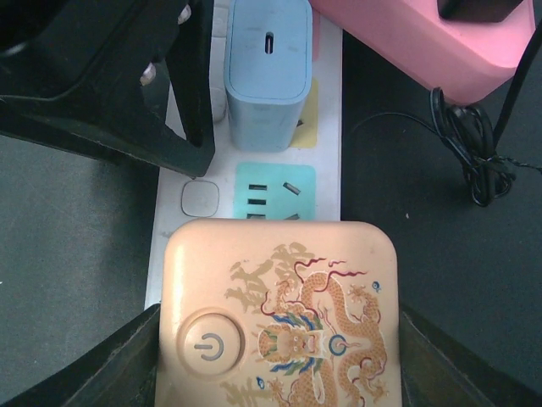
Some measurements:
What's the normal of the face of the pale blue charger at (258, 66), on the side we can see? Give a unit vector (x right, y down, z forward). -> [0.07, -0.17, -0.98]
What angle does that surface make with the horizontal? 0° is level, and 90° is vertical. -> 0°
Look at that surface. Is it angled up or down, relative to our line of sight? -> up
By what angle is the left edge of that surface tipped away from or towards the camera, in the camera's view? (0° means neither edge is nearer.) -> towards the camera by 3°
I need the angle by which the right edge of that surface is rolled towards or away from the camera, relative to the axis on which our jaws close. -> away from the camera by 5°
